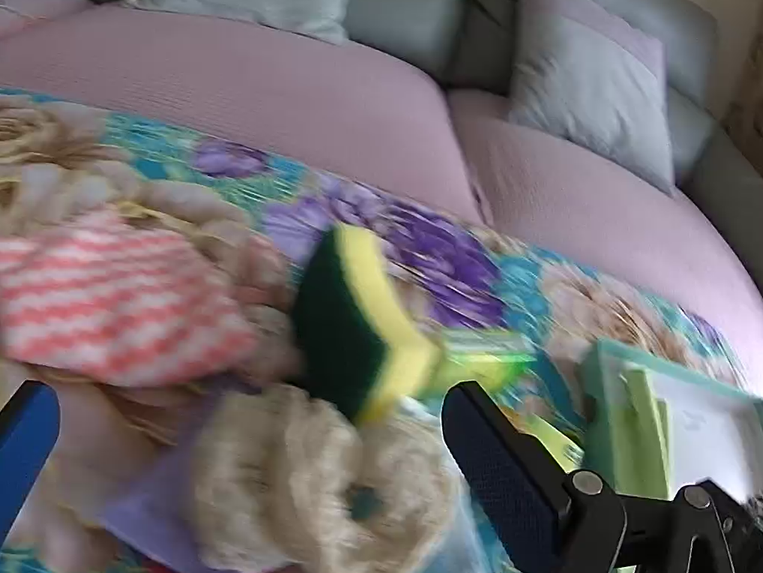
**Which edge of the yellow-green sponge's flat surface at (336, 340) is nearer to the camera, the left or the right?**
the right edge

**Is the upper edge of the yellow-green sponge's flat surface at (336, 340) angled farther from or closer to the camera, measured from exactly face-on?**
farther from the camera

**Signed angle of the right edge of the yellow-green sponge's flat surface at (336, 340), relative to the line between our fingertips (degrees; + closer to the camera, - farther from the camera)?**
67

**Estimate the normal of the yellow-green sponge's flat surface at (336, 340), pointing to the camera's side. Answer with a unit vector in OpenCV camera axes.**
(-0.76, -0.13, -0.63)

